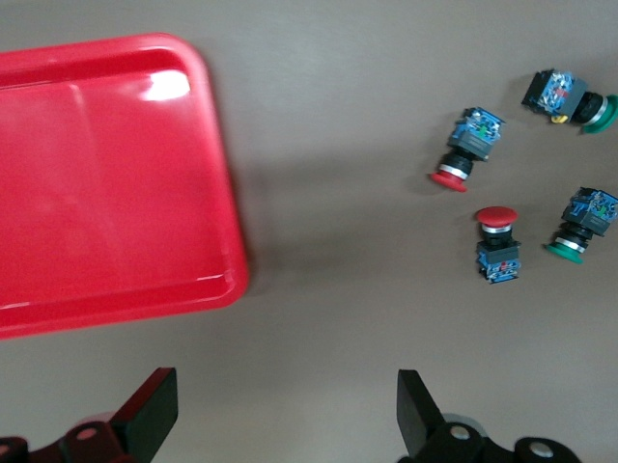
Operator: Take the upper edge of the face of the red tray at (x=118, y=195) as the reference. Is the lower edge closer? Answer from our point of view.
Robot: Nope.
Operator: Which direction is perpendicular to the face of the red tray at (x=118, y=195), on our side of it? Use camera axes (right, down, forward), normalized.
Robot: (0.05, 0.30, -0.95)
